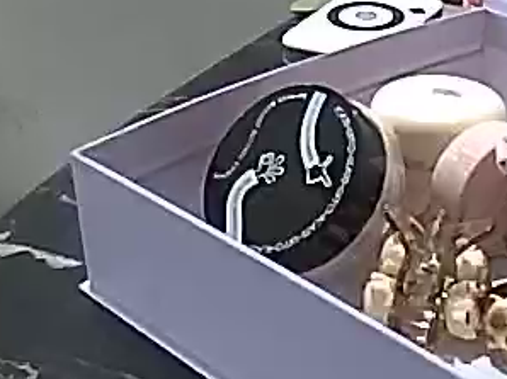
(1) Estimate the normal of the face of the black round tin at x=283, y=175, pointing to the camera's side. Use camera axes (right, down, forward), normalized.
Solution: (-0.61, -0.34, -0.72)
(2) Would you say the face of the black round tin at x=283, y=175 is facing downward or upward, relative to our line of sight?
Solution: Up.
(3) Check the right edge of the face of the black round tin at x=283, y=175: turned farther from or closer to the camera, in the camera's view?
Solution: Closer.
